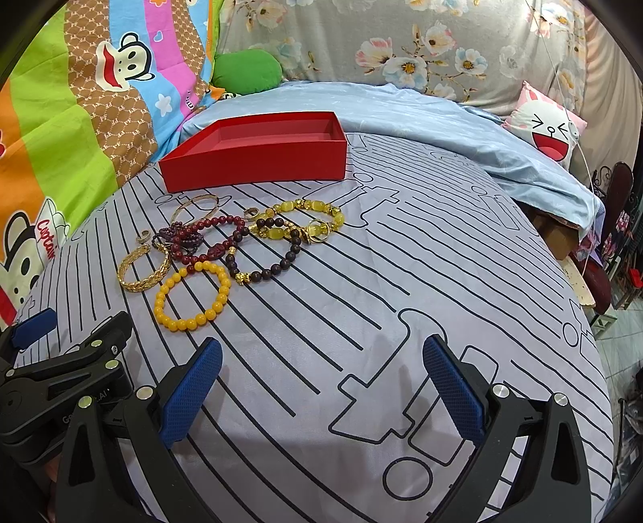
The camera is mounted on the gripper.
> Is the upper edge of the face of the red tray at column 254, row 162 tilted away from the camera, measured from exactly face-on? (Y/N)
N
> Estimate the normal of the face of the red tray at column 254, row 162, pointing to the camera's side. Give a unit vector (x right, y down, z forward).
(0.03, 0.71, -0.70)
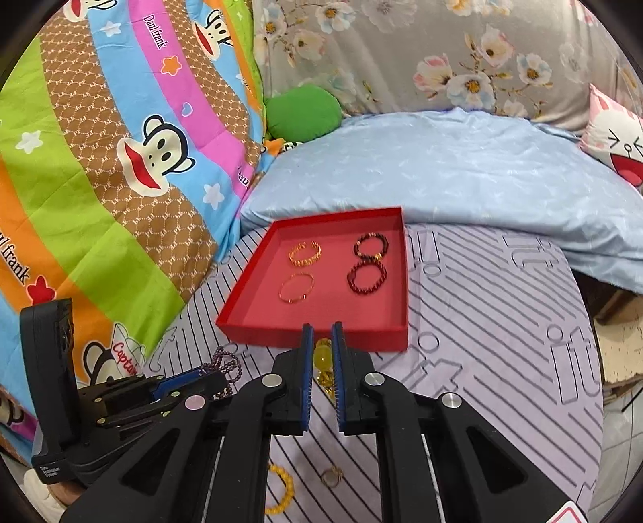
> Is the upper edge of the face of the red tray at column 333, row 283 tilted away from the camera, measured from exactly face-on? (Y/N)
Y
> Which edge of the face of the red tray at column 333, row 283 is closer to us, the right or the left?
the right edge
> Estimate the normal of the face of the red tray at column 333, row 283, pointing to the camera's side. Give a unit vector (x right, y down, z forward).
(-0.26, -0.73, -0.63)
